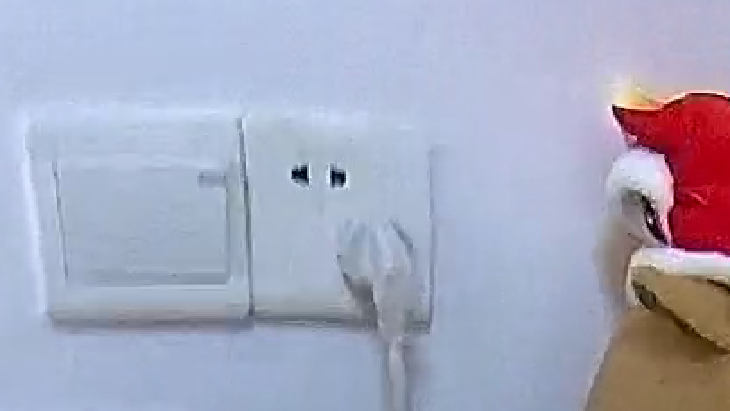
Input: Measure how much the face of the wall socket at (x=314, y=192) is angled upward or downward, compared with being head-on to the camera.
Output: 11 degrees downward
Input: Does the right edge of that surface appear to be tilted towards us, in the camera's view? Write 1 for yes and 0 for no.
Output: 0
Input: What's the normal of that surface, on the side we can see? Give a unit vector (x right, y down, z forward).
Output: (0.43, 0.19, -0.88)
